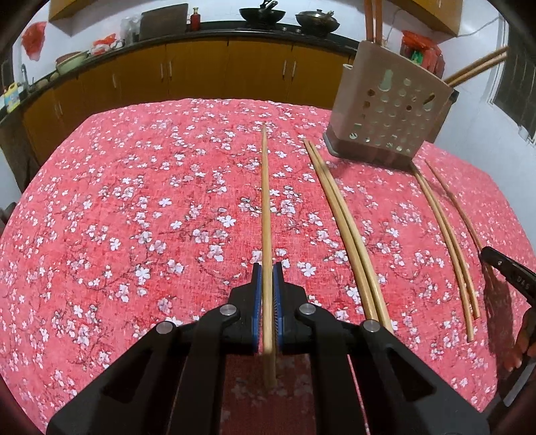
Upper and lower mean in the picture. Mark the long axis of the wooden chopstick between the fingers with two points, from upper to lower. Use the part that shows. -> (263, 125) and (270, 388)
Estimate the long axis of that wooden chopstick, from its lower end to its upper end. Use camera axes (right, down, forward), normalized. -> [-0.02, -0.73, 0.68]
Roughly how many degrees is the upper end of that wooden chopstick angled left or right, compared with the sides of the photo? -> 1 degree left
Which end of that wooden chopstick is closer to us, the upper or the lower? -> The lower end
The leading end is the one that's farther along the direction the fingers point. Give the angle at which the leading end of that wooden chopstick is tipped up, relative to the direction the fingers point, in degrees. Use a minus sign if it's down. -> 32
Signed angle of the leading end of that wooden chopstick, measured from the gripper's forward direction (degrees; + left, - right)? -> 1
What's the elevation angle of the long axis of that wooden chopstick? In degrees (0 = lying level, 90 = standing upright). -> 5 degrees
